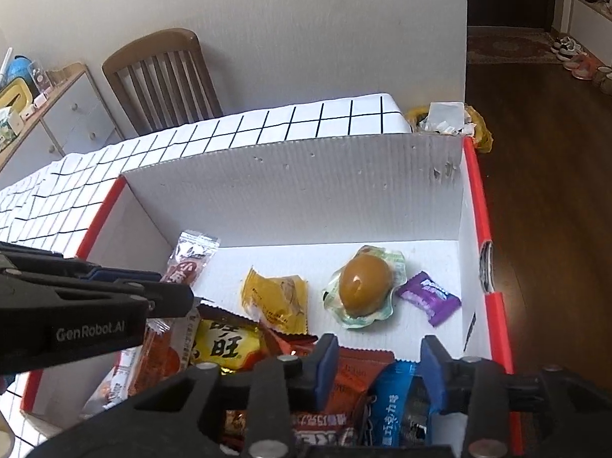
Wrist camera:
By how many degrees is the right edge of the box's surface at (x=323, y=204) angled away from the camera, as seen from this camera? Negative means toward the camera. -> -11
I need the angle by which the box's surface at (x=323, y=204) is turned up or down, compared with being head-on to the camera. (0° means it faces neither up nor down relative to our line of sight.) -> down by 44 deg
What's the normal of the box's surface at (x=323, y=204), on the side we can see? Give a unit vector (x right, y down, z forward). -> [-0.16, 0.73, -0.66]
